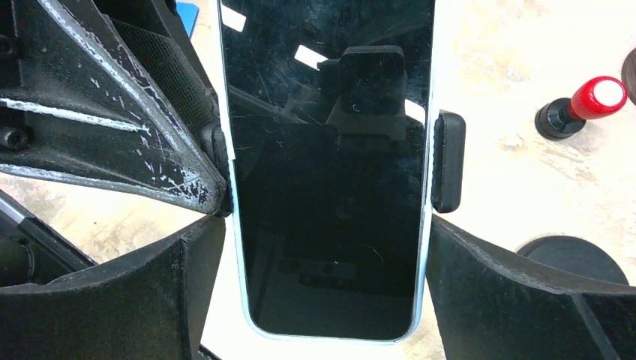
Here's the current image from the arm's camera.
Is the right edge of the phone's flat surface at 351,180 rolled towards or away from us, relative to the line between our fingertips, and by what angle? 3 degrees towards
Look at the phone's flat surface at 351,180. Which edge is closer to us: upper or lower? upper
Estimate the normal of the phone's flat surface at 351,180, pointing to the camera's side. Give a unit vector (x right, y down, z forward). x=-0.06, y=0.23, z=-0.97
